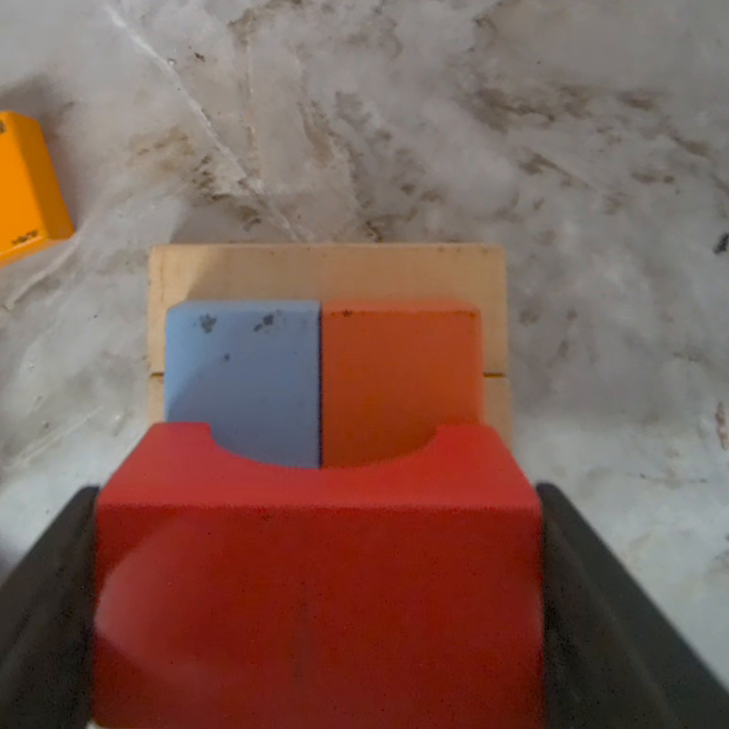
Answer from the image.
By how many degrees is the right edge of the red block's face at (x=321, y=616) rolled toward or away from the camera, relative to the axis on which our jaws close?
0°
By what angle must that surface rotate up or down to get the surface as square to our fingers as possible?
turn it down by 39°
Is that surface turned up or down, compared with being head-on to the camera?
down
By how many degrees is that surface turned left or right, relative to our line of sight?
right by 1°
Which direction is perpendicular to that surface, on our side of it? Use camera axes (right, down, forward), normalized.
x=0.08, y=0.08, z=-0.99
